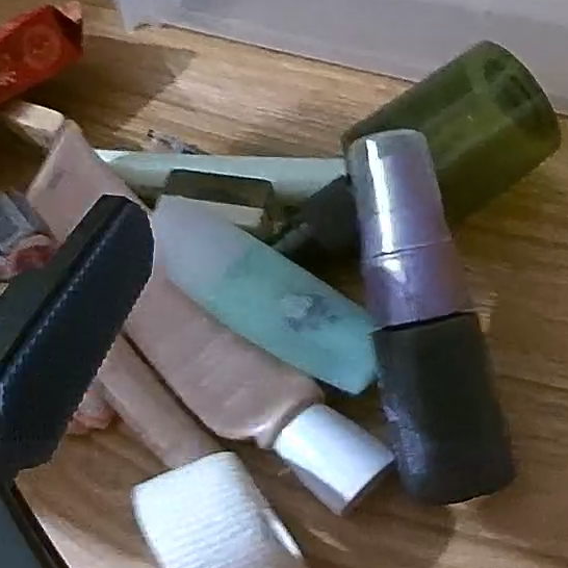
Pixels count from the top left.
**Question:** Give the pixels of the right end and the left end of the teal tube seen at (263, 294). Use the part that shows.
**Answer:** (379, 374) and (153, 206)

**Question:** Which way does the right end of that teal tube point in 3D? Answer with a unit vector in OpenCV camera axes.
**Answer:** (0.77, 0.56, -0.31)

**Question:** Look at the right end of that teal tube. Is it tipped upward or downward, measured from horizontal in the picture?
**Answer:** Down.

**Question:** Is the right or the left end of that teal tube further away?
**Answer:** Left.

